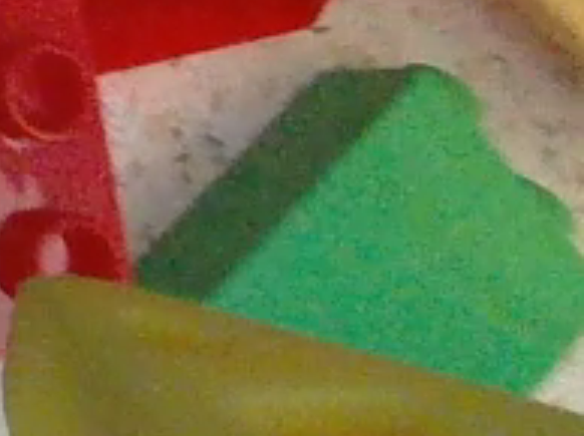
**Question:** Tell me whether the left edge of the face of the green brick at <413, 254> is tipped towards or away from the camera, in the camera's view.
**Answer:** Towards the camera

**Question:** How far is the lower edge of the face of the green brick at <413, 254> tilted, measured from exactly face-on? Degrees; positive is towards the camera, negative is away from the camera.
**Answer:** -4

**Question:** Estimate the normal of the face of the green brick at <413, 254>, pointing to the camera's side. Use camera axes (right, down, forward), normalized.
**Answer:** [0.62, 0.04, -0.78]

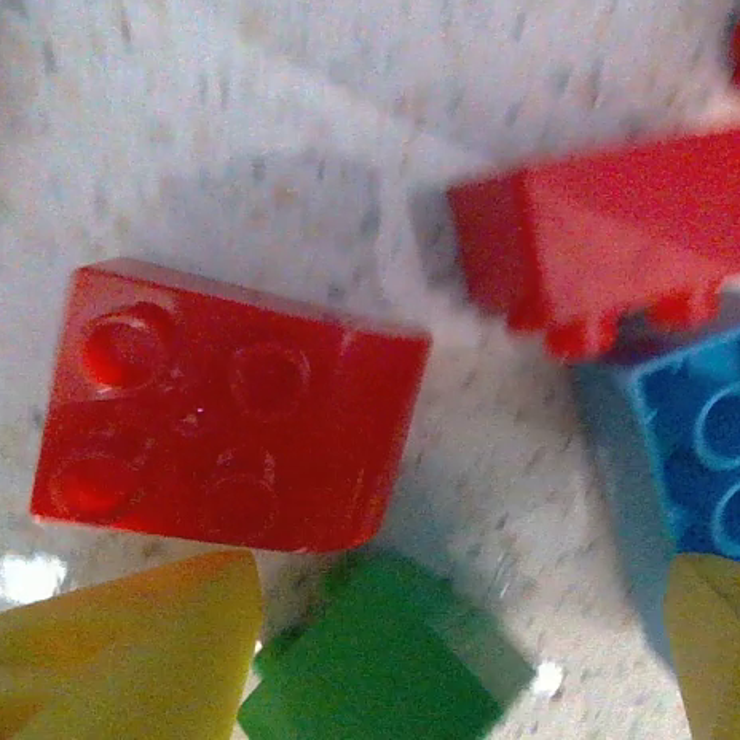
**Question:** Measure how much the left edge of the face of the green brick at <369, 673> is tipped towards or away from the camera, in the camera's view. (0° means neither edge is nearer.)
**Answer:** 13° away from the camera

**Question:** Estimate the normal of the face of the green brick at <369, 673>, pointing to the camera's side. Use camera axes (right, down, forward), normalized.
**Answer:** [-0.23, -0.24, -0.94]

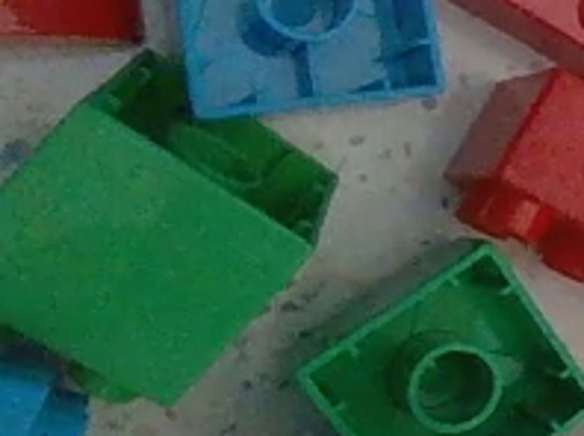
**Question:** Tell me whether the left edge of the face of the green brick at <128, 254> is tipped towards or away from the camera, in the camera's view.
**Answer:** Away from the camera

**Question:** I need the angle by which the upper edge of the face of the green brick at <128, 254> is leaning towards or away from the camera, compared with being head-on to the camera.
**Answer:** 18° towards the camera

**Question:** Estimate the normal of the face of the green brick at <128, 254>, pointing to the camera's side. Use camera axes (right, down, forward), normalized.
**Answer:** [-0.08, 0.28, -0.96]

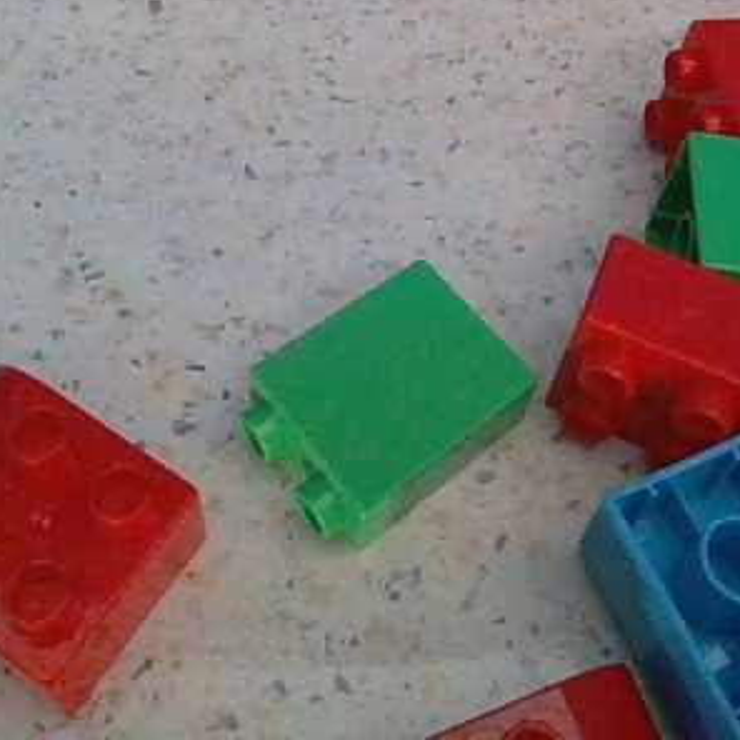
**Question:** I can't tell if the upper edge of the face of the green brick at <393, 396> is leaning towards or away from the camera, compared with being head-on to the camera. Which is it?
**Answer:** Away from the camera

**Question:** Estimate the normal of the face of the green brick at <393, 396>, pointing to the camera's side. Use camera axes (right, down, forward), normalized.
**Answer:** [0.05, -0.45, -0.89]

